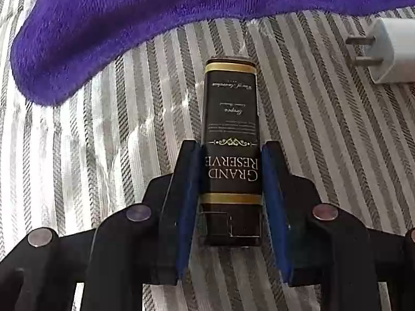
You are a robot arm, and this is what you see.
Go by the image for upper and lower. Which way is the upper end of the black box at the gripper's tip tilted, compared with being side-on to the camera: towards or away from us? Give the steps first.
Ends: upper (231, 58); lower (228, 246)
Axis, lower to upper (right, down, forward): (0.04, -0.96, 0.28)
Result: away
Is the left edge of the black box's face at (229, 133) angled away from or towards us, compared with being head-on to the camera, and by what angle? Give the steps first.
Normal (right, down, forward): (0.01, -0.29, -0.96)
Result: 5° towards
